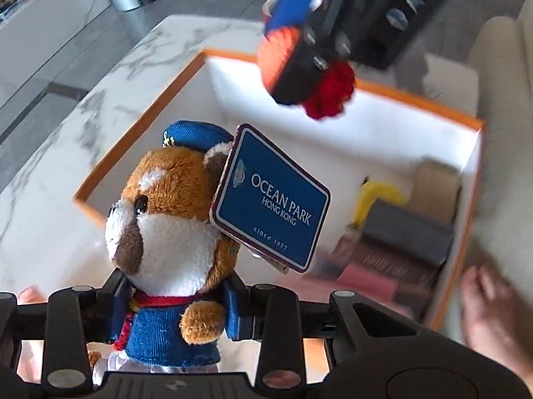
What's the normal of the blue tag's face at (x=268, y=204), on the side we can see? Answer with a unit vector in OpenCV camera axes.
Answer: (0.71, -0.01, -0.70)
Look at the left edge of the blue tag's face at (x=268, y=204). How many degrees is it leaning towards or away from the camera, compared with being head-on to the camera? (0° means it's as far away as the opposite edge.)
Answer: towards by 46 degrees
